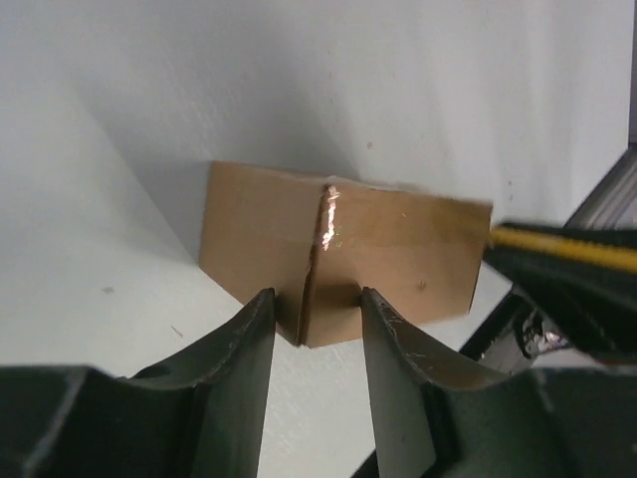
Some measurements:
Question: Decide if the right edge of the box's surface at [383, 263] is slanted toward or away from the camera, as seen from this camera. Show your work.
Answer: Normal (right, down, forward): [0.59, 0.23, -0.78]
Result: away from the camera

